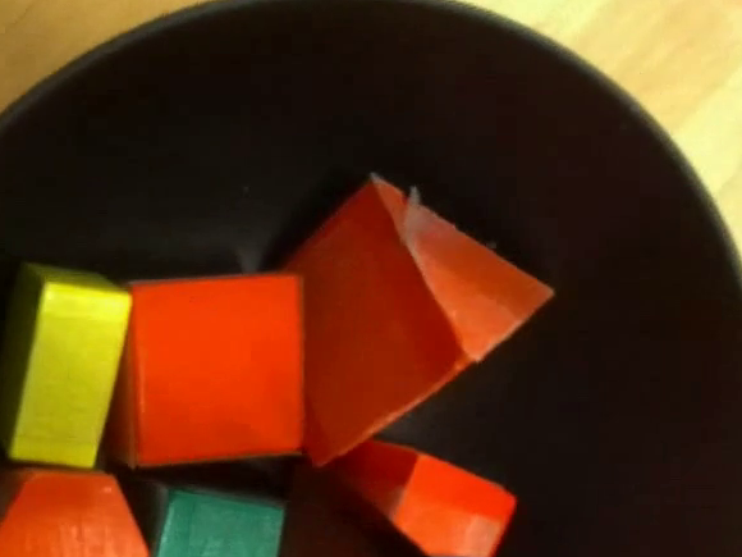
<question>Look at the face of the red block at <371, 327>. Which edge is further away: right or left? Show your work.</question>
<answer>Normal (right, down, forward): x=-0.63, y=-0.14, z=-0.76
Result: the left edge</answer>
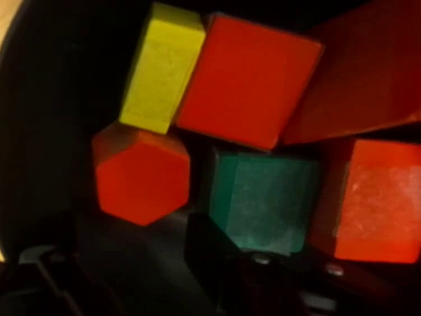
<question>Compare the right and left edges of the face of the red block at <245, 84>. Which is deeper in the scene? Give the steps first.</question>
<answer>Normal (right, down, forward): x=0.14, y=0.36, z=-0.92
Result: the right edge</answer>
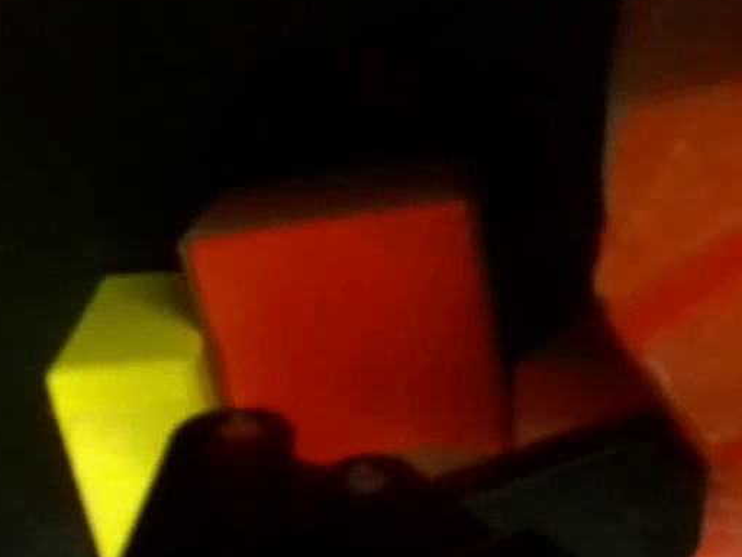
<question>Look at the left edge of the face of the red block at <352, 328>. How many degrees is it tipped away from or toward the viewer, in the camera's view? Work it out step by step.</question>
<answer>Normal (right, down, forward): x=-0.02, y=0.27, z=-0.96
Result: away from the viewer by 2 deg</answer>
